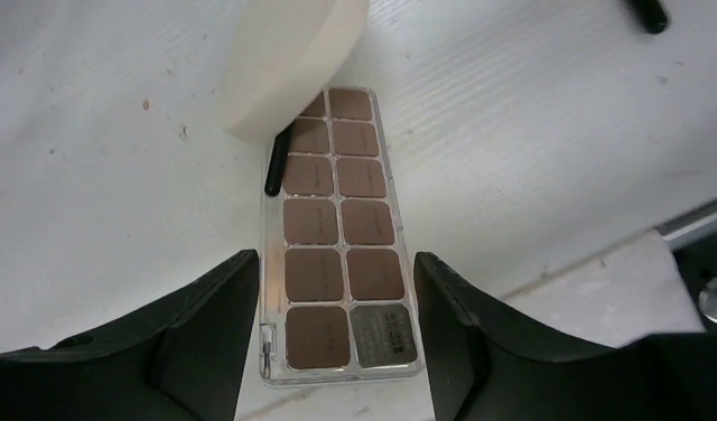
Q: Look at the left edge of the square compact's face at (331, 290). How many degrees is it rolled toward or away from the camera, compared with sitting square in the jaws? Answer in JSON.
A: {"direction": "toward", "degrees": 6}
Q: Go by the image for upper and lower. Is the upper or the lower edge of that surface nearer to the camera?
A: lower
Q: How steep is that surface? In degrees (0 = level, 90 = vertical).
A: 54°
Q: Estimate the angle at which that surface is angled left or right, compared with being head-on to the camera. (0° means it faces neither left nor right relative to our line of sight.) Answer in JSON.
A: {"direction": "right", "degrees": 3}
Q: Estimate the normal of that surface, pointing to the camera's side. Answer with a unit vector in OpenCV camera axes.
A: x=0.09, y=-0.64, z=-0.76
